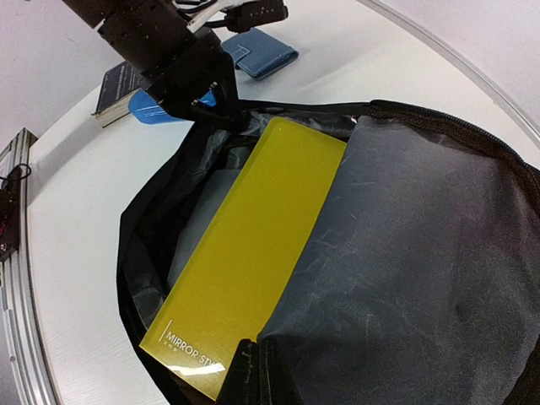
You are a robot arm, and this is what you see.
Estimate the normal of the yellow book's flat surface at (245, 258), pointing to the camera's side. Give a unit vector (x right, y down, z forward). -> (-0.17, -0.35, -0.92)
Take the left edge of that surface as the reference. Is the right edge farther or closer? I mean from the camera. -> closer
